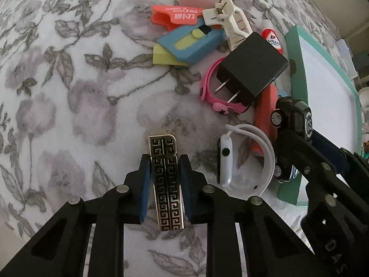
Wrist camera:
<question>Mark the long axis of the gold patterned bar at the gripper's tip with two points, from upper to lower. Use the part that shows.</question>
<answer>[162, 134] and [171, 230]</answer>
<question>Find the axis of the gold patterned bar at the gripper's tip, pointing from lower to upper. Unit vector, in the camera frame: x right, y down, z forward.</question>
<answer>[-0.09, -0.99, -0.06]</answer>
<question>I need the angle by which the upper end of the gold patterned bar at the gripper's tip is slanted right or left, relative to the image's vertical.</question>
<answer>left by 6°</answer>
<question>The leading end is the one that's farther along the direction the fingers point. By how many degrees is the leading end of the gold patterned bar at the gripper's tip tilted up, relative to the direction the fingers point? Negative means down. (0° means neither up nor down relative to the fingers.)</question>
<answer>70</answer>
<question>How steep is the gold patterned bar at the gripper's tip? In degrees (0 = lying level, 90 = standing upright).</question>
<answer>5°</answer>
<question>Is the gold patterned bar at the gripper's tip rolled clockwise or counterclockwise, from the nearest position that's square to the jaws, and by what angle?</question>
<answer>counterclockwise by 6°</answer>
